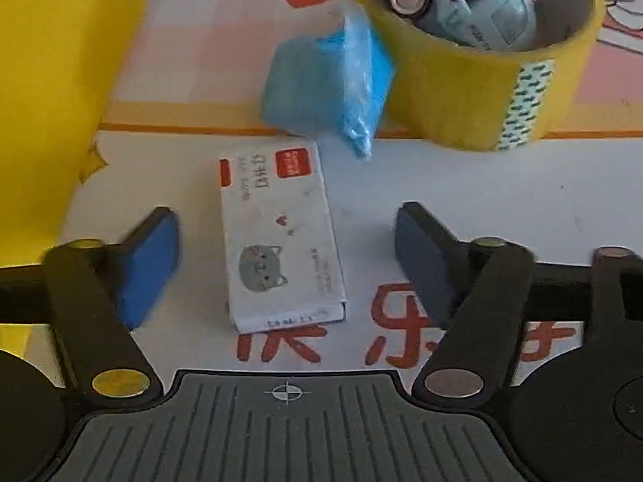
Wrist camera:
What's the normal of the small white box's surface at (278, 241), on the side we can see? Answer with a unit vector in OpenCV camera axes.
(-0.02, -0.42, -0.91)

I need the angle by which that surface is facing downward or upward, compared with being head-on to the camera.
Upward by 25 deg.

